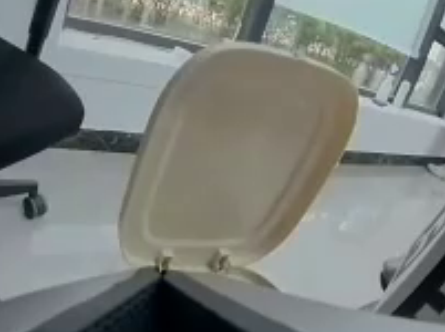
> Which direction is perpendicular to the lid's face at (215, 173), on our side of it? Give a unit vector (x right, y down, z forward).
x=0.37, y=0.62, z=-0.69
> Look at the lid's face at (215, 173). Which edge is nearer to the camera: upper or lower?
Upper.
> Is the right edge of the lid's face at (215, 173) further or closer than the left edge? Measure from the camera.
Further.
